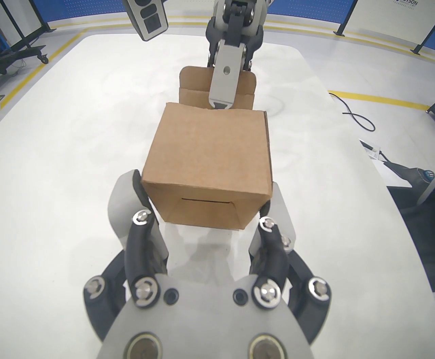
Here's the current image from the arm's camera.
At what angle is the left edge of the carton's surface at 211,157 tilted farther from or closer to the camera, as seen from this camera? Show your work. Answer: Normal (right, down, forward): [0.12, -0.57, -0.81]
Result: 7° closer
